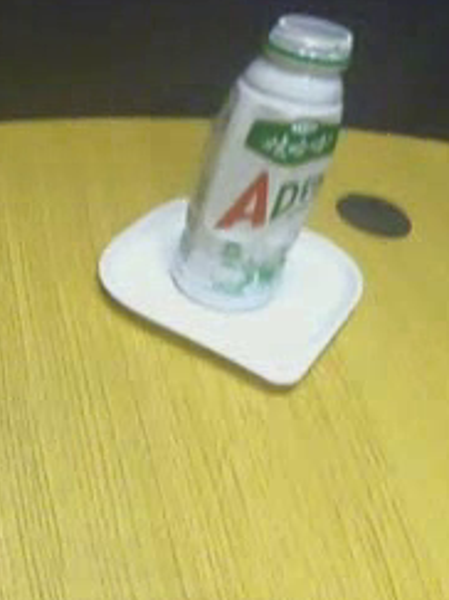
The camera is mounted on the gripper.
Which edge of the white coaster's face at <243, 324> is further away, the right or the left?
Right.
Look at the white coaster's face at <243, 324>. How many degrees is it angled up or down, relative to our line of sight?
45 degrees up.
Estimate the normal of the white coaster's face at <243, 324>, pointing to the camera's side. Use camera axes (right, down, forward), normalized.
[0.21, -0.71, -0.67]
